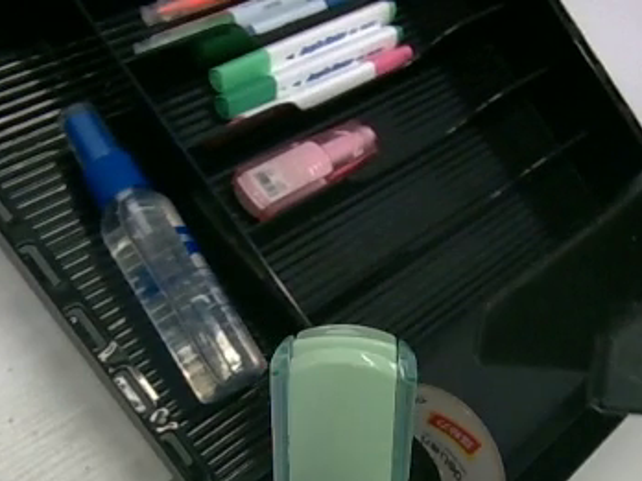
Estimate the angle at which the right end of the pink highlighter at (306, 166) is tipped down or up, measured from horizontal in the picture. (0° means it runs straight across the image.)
27 deg up
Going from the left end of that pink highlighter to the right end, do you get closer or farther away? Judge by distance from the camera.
Farther away
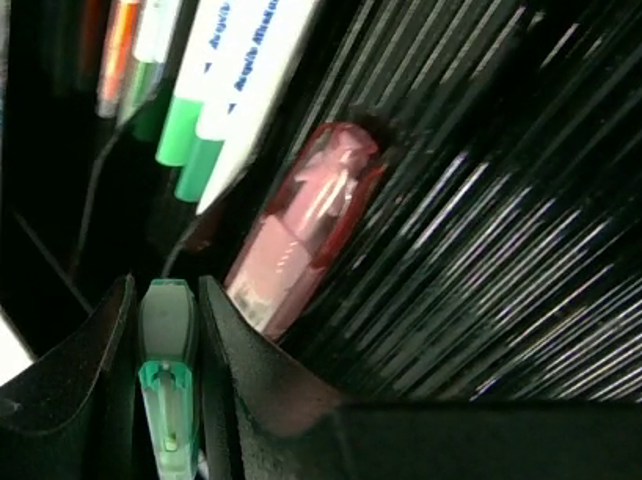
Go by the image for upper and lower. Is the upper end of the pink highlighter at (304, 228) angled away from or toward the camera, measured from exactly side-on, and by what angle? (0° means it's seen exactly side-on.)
39 deg toward
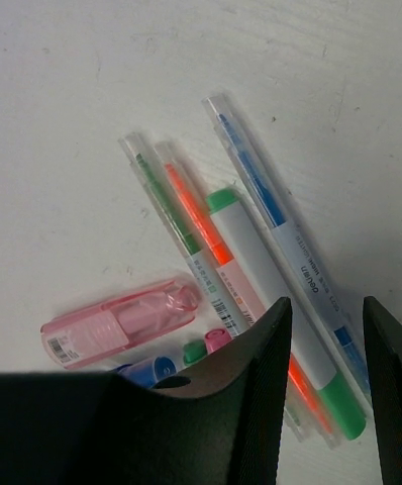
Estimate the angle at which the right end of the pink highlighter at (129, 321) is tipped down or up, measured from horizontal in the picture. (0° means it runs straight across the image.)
21 deg up
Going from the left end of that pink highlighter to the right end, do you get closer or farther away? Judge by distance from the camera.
Closer
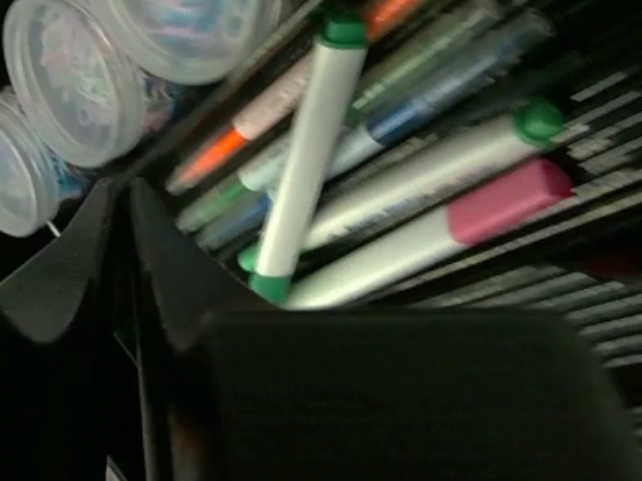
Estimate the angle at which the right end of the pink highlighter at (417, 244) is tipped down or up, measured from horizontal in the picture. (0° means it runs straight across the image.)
27 deg up
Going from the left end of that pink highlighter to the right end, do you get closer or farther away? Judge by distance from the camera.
Closer
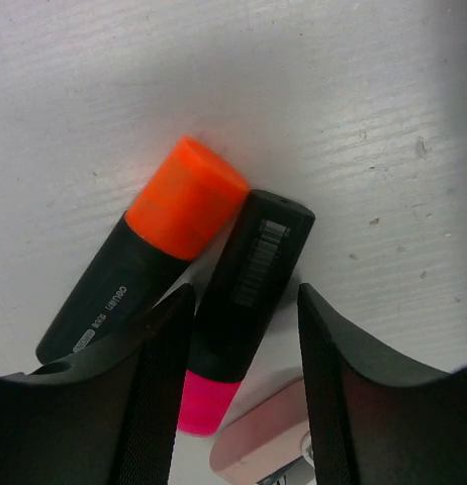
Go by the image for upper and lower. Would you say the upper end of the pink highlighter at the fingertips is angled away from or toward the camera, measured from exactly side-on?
Toward
